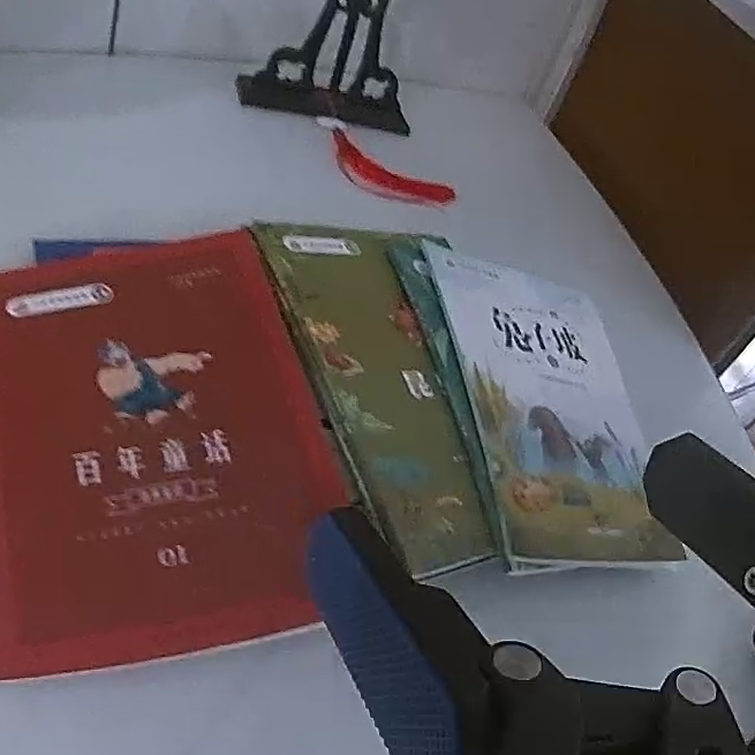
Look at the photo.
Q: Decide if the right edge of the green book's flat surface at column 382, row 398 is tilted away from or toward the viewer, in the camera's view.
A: Away from the viewer.
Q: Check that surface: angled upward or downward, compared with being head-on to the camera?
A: Upward.
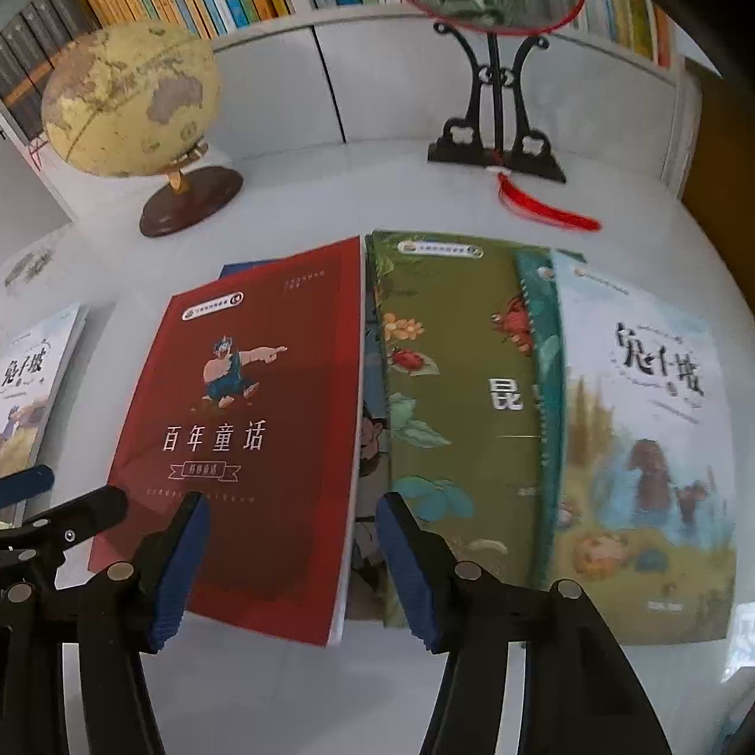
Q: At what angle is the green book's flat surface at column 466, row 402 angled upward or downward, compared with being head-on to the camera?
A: Upward by 28 degrees.
